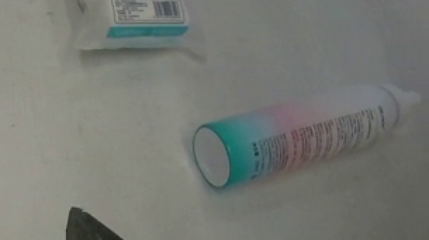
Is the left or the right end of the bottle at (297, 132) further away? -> right
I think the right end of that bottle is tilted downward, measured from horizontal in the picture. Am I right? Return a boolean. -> false
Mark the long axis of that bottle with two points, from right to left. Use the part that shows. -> (419, 97) and (196, 162)
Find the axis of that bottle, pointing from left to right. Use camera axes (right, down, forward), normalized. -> x=0.83, y=-0.24, z=0.50
